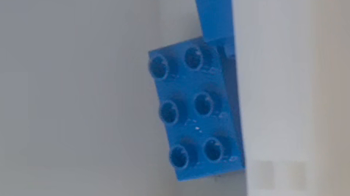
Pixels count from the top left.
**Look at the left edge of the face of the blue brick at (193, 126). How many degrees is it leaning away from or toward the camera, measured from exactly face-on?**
Away by 42 degrees

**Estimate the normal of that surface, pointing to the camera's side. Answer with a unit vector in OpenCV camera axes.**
(-0.69, -0.03, -0.72)

